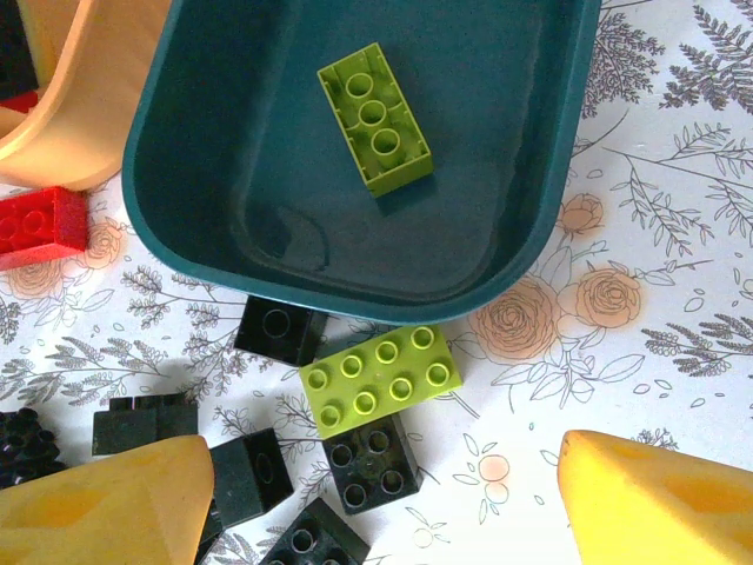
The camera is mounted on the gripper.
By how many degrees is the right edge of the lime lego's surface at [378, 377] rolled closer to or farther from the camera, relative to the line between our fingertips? Closer by 10°
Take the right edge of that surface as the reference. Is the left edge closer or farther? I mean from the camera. Farther
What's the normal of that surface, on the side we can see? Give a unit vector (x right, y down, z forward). (-0.19, -0.19, -0.96)
